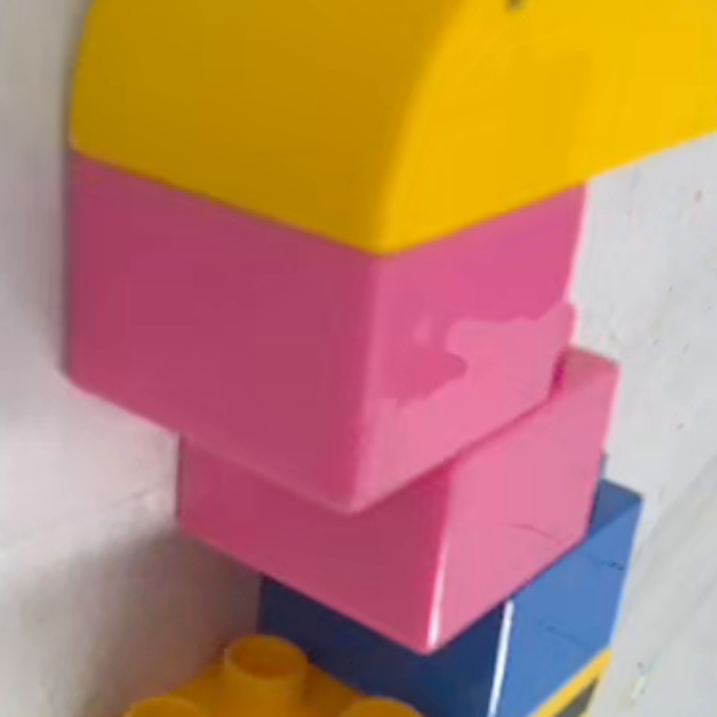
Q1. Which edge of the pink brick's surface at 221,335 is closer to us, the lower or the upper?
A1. upper

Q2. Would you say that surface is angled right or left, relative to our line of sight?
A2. left

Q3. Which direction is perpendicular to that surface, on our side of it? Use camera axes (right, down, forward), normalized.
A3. (-0.49, 0.28, -0.82)

